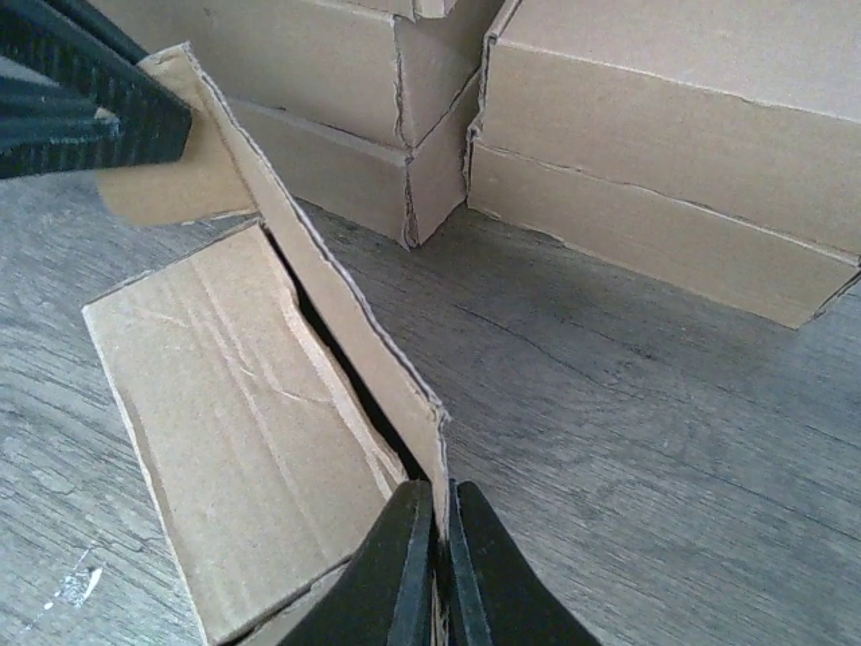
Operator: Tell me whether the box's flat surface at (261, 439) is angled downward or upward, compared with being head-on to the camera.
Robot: Up
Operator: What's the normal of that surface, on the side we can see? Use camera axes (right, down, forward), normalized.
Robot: x=-0.01, y=-0.50, z=-0.86
